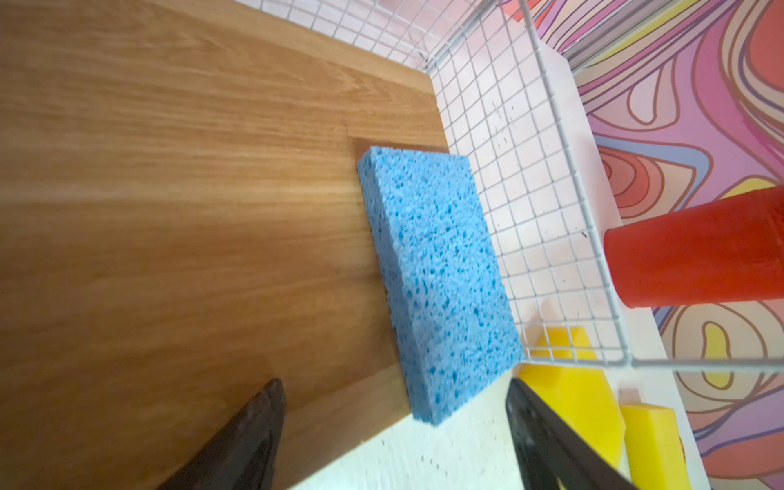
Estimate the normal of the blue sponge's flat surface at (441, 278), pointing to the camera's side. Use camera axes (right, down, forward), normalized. (0.57, -0.23, -0.79)
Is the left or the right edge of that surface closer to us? left
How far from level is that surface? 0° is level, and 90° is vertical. 1 degree
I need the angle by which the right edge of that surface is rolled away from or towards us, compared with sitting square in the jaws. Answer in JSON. {"direction": "away", "degrees": 35}
